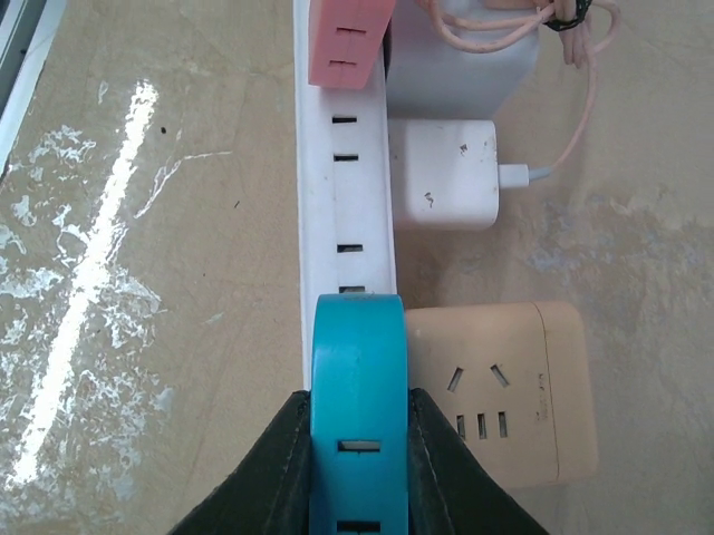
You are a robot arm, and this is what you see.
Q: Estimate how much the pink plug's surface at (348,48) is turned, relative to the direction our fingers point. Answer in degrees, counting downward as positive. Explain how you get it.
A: Normal (right, down, forward): [0.04, 0.92, -0.40]
Fingers: [0.01, -0.44, 0.90]
Result: 40
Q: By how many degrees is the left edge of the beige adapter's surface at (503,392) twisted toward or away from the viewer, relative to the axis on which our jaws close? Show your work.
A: Normal (right, down, forward): [0.14, -0.14, -0.98]
Line between the fingertips: [1.00, 0.00, -0.01]
Result: 9° toward
